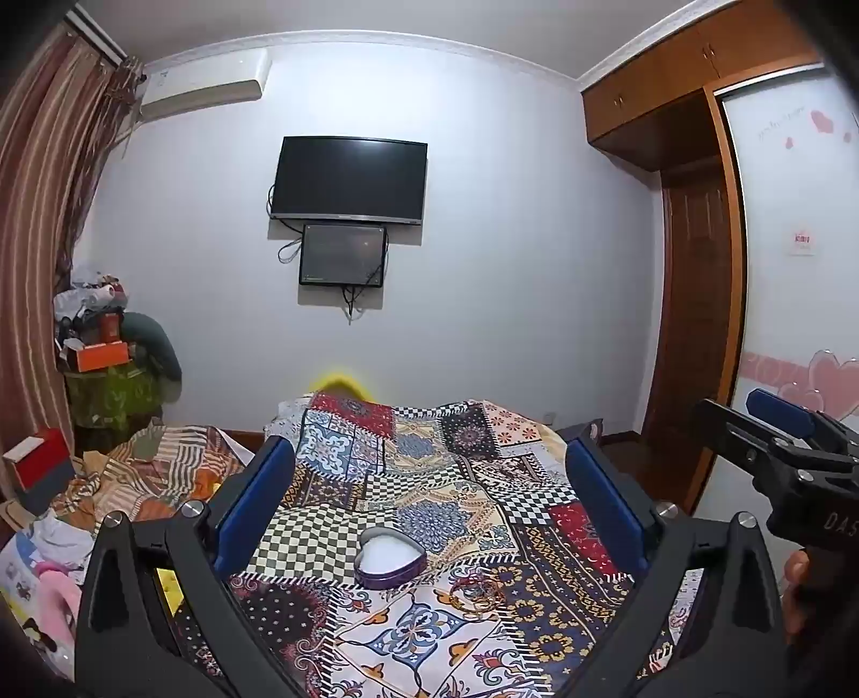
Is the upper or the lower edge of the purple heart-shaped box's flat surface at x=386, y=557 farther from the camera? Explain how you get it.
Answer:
Normal (right, down, forward): (0.00, -0.98, -0.19)
Result: upper
